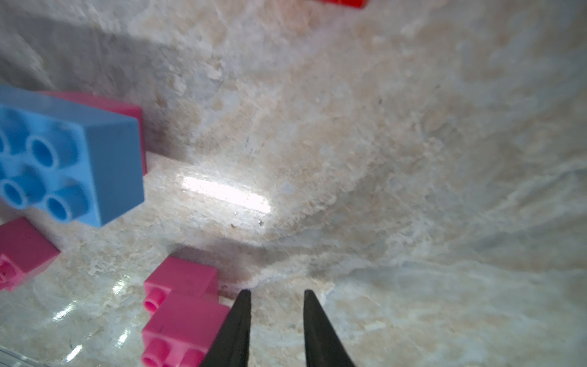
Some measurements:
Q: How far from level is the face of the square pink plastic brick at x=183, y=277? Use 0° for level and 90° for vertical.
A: 89°
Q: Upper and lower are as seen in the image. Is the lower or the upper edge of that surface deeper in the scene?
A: the upper edge
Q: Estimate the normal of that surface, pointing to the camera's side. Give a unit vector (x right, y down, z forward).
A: (0.15, -0.92, -0.37)
